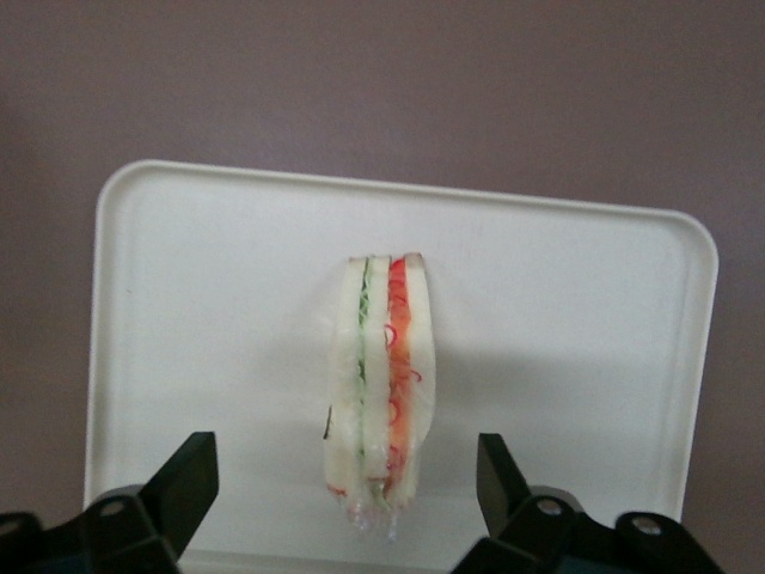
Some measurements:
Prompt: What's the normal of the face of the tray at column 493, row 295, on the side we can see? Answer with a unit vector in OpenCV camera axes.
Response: [0.01, 0.06, -1.00]

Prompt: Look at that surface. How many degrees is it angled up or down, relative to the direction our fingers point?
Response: 5° up

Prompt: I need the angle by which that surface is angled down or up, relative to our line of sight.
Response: 5° down

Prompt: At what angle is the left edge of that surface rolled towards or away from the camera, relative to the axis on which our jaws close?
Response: 1° towards the camera

